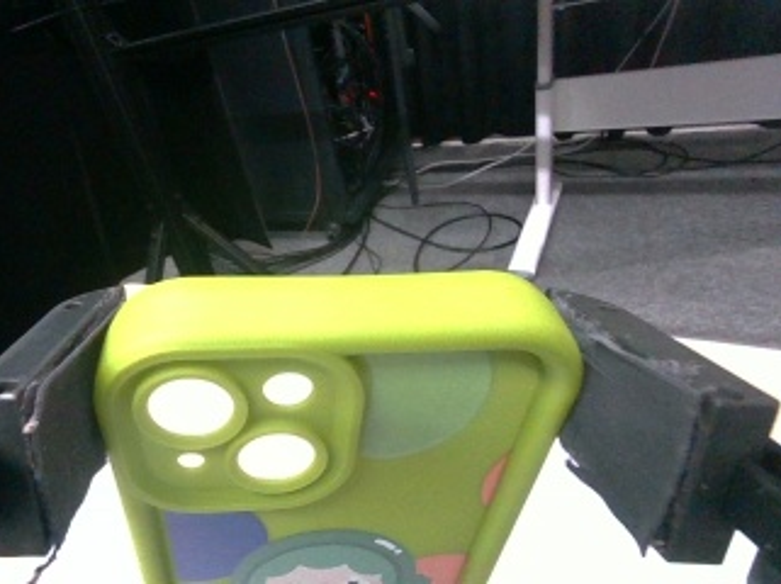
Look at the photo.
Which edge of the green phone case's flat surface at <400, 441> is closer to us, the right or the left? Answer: left
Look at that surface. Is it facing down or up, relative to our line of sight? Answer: down
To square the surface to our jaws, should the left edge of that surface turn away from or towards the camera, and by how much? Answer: turn it 3 degrees away from the camera
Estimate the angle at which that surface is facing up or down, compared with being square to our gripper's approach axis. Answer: 12 degrees down
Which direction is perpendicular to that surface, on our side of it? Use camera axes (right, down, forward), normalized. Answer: x=0.24, y=0.49, z=-0.84
